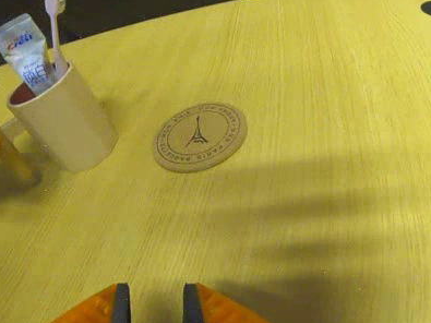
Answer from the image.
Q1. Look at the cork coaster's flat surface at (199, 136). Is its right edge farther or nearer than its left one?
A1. nearer

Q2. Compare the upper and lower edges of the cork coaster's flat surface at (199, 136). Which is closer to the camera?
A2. lower

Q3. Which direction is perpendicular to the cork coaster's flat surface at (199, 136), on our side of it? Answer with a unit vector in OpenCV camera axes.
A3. [-0.30, -0.64, -0.71]

